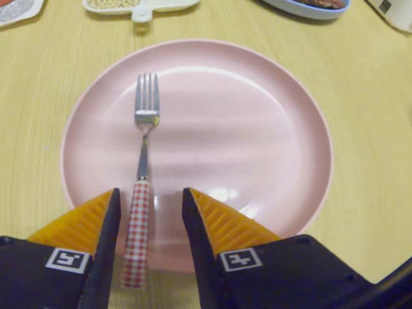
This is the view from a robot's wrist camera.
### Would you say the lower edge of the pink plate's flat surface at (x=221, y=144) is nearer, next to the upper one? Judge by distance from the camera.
Yes

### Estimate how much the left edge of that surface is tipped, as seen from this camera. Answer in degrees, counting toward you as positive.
12

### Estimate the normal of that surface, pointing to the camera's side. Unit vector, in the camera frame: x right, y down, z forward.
(0.15, -0.23, -0.96)

